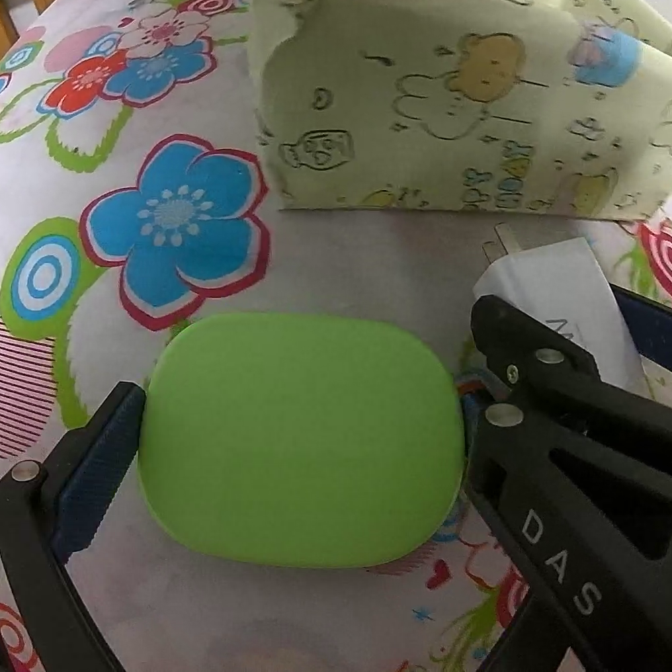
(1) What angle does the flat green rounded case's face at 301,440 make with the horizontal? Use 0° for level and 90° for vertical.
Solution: 1°
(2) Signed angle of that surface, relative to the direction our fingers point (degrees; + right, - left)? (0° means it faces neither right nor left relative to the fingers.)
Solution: -1
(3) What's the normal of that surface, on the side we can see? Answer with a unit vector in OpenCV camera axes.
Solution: x=0.08, y=-0.32, z=-0.94
